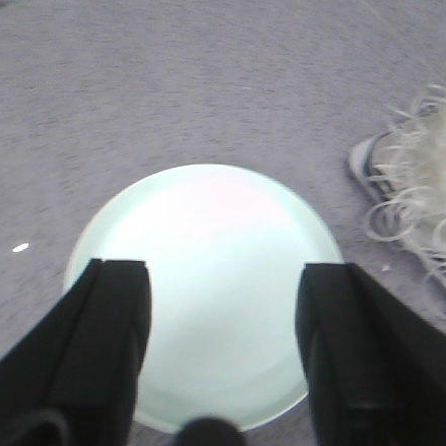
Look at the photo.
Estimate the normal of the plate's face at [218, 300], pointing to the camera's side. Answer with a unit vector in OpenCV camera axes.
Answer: [-0.01, -0.43, -0.90]
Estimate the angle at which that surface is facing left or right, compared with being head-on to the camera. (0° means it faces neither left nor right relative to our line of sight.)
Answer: left by 1 degree
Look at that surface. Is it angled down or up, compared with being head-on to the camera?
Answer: up
